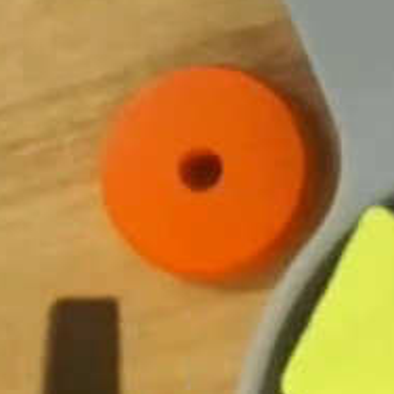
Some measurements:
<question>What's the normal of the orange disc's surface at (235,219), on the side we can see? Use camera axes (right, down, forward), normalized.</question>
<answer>[-0.25, -0.10, -0.96]</answer>
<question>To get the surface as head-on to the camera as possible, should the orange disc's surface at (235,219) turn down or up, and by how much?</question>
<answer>Turn it 5° down</answer>
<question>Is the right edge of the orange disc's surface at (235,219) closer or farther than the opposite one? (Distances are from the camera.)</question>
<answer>Closer</answer>
